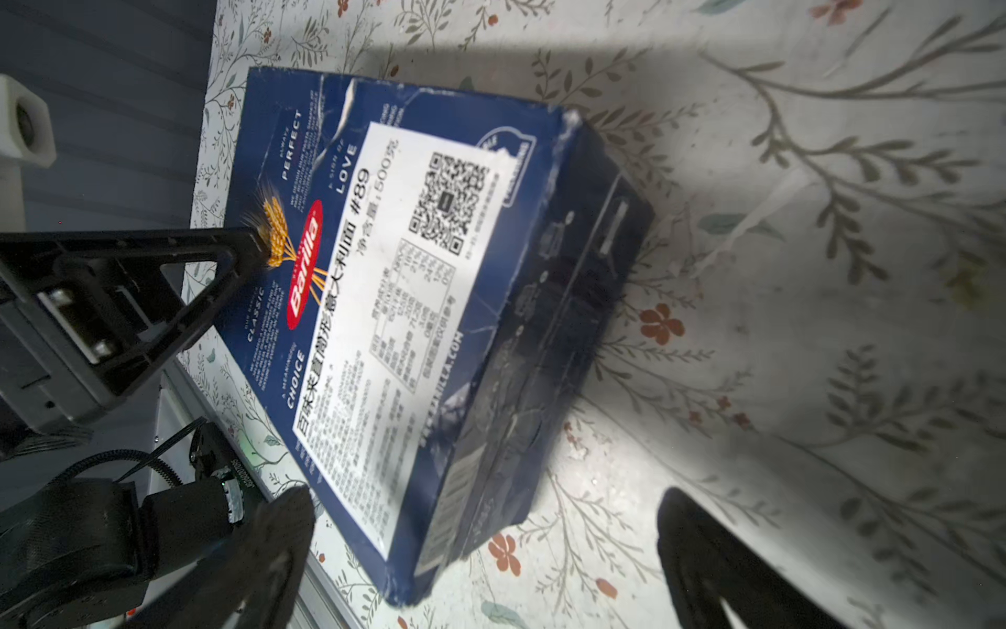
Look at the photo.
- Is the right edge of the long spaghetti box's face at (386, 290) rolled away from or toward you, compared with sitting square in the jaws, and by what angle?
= 38 degrees toward me.
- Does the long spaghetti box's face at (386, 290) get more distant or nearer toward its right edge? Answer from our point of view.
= Nearer.
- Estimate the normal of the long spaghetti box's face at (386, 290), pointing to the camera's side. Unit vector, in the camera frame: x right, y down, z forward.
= (-0.56, -0.01, -0.83)
